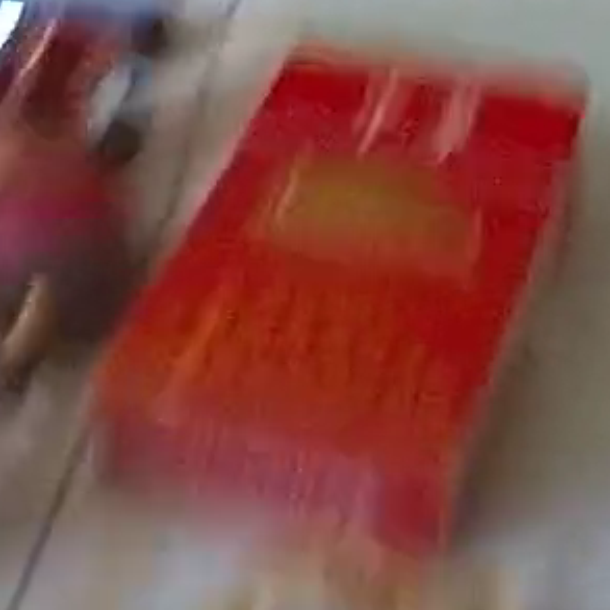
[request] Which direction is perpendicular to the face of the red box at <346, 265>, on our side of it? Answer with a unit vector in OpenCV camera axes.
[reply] [-0.05, -0.71, -0.70]
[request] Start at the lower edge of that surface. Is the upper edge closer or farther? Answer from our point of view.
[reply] Farther
